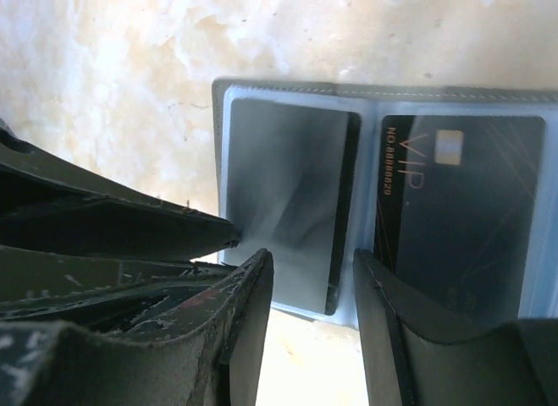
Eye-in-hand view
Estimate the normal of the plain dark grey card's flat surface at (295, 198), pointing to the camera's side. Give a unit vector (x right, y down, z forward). x=-0.50, y=0.17, z=-0.85
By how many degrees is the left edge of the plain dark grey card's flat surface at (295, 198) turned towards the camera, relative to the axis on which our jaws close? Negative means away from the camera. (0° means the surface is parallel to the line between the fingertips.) -24
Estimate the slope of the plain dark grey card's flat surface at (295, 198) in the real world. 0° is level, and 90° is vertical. 8 degrees
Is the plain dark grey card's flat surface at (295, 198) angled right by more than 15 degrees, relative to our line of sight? No
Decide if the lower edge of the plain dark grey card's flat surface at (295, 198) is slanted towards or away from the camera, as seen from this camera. Away
